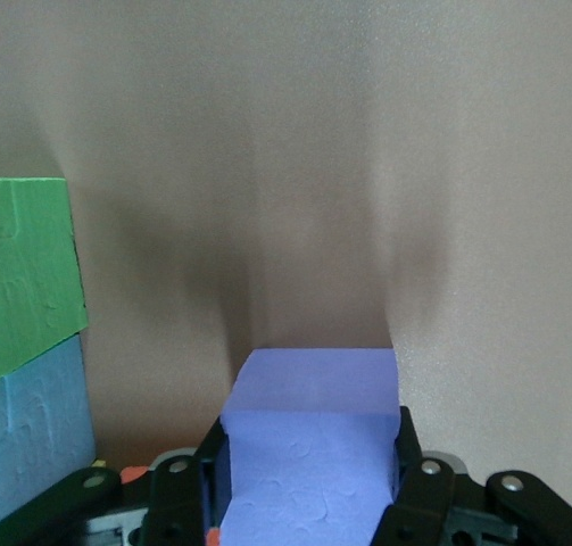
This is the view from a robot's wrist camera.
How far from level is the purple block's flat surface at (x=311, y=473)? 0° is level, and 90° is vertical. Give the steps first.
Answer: Normal (right, down, forward): x=-0.15, y=0.08, z=-0.99
Up: x=-0.13, y=0.21, z=-0.97
Result: 8 deg
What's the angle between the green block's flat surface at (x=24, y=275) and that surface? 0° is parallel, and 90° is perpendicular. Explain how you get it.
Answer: Normal (right, down, forward): x=0.99, y=-0.03, z=-0.16
Other normal: x=-0.15, y=0.08, z=-0.99
Result: 90 deg
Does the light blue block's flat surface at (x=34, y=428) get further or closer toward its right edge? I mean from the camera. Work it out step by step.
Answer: Normal (right, down, forward): x=0.99, y=0.00, z=-0.14
Result: Further
